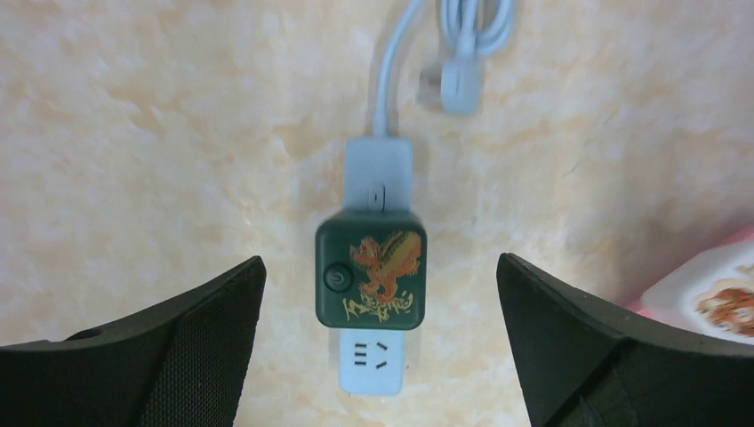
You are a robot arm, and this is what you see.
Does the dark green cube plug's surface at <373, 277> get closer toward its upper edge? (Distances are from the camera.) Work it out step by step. Normal (right, down, forward): [-0.06, 0.11, -0.99]
Result: Yes
